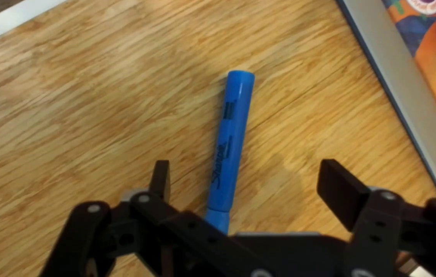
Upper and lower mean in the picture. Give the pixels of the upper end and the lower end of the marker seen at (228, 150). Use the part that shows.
(241, 70) and (215, 231)
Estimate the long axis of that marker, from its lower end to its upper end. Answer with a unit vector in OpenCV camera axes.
[0.16, -0.98, 0.07]
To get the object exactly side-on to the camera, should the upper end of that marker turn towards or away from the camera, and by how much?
Turn it 2 degrees towards the camera
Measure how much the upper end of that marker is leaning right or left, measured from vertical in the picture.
9 degrees right
